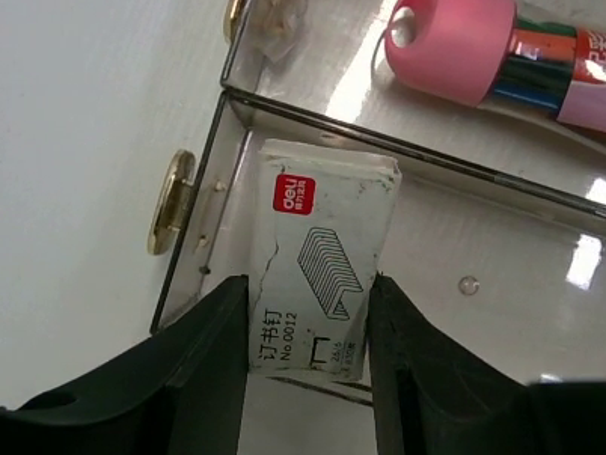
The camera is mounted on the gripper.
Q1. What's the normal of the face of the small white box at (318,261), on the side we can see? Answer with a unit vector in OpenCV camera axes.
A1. [-0.02, 0.42, -0.91]

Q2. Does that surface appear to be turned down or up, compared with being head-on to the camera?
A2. Down.

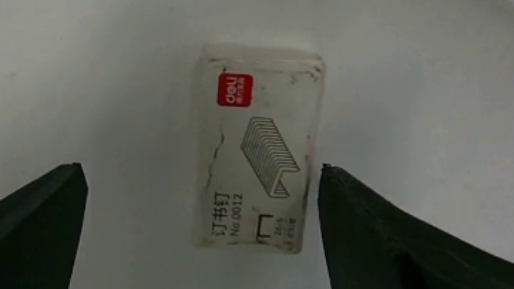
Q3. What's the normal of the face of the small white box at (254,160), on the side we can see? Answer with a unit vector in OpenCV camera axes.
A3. [0.04, 0.35, -0.94]

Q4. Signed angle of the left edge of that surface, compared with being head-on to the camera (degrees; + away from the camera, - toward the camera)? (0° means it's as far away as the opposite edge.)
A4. -2

